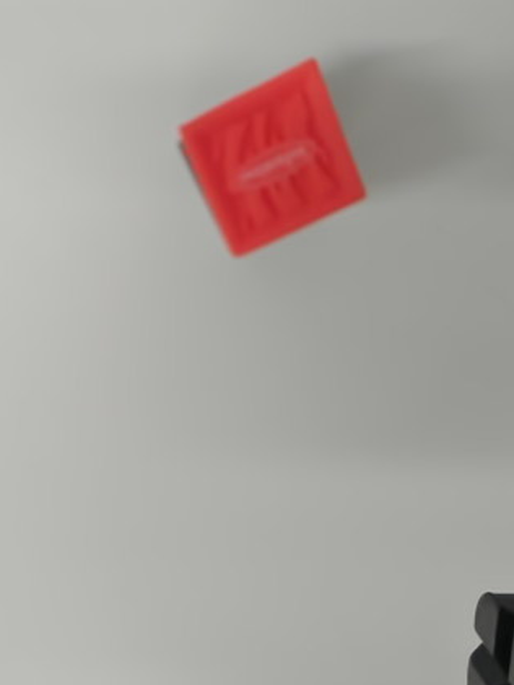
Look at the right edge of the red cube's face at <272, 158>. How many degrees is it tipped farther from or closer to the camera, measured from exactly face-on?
5° farther from the camera

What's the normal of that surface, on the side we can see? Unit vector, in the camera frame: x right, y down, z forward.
x=0.08, y=0.20, z=-0.98

